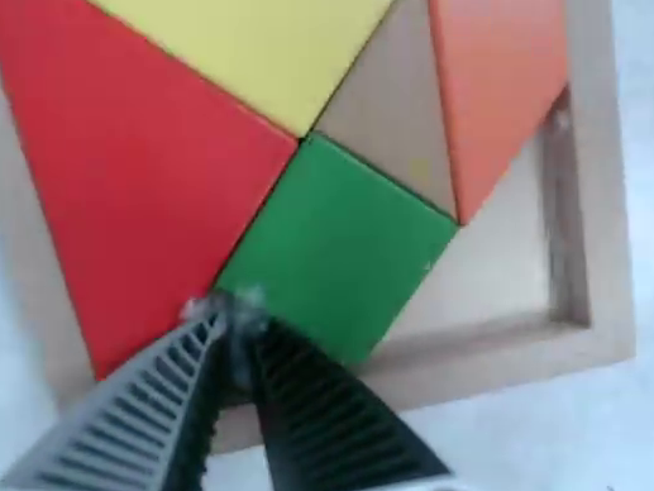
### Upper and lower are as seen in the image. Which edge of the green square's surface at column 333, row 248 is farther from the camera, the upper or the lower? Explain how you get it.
Normal (right, down, forward): [0.16, 0.30, -0.94]
Result: The lower edge

